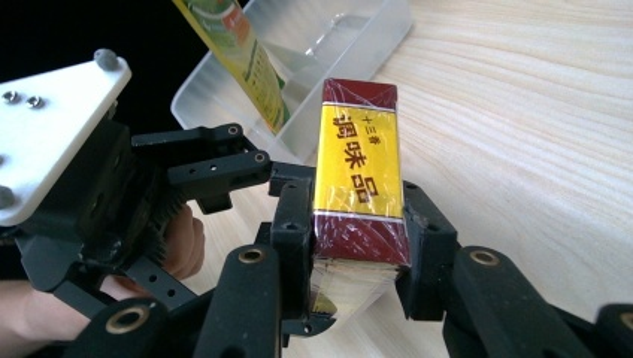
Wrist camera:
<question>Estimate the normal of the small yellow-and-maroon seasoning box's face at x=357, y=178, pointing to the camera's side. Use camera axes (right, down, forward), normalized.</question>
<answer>[0.03, -0.48, -0.88]</answer>
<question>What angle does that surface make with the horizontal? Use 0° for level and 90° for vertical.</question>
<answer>37 degrees</answer>
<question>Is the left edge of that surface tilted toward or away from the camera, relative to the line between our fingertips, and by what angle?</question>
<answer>1 degree toward the camera</answer>
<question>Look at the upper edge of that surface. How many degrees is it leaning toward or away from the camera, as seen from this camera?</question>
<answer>29 degrees away from the camera</answer>
